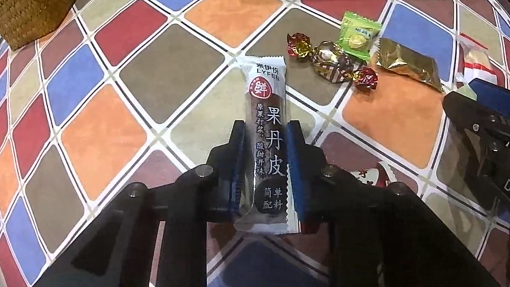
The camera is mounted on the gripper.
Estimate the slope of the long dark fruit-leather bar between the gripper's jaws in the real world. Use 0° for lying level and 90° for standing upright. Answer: 1 deg
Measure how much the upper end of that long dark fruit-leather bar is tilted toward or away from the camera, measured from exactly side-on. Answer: 20 deg away
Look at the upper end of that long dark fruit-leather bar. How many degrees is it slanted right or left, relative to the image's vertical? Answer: 2 deg left
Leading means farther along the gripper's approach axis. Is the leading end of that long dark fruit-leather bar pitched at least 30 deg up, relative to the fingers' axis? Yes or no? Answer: yes
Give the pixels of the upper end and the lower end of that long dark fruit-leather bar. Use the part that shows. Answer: [263, 56] and [268, 233]
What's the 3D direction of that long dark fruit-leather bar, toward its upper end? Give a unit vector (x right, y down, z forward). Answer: [0.00, -0.95, 0.31]
